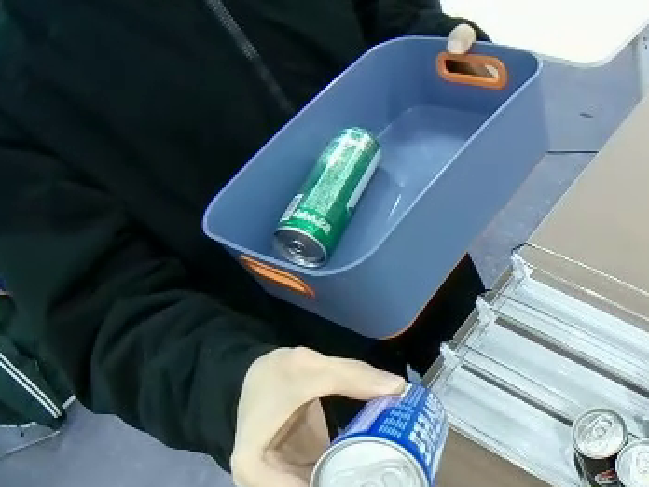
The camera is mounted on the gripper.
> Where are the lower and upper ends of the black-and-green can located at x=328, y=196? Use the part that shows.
x=291, y=262 and x=367, y=132
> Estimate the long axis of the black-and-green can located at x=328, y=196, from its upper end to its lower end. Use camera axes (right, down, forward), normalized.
[-0.42, 0.78, -0.47]
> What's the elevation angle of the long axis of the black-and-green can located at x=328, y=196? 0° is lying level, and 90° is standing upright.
1°
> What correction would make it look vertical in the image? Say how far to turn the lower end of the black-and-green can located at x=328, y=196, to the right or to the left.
turn it 31° right
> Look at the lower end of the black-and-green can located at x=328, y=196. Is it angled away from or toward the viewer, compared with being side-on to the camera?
toward
